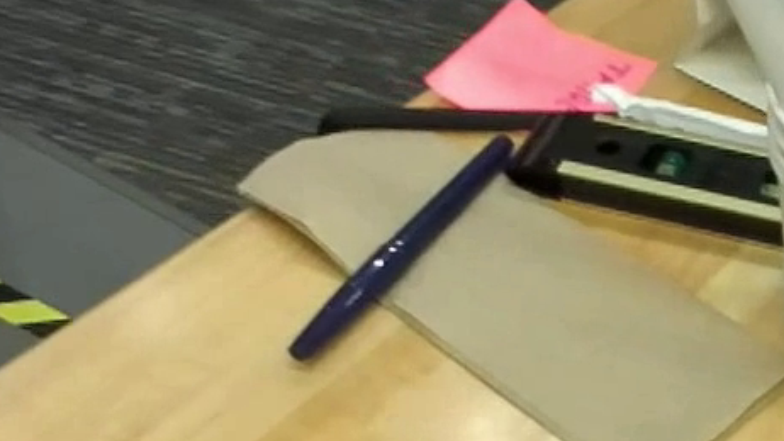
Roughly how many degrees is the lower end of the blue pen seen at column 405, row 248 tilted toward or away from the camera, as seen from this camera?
Toward the camera by 34°.

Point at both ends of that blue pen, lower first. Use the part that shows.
column 294, row 358 and column 511, row 141

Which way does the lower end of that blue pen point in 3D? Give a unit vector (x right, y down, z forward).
x=-0.57, y=0.59, z=-0.56

